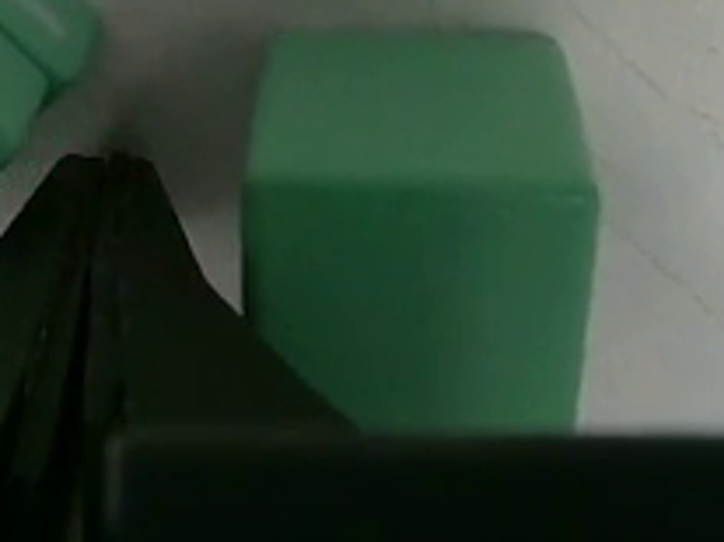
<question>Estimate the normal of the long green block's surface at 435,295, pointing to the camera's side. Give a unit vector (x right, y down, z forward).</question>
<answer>(-0.03, 0.55, -0.84)</answer>
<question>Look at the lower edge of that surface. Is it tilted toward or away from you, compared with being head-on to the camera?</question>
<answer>Away from me.</answer>
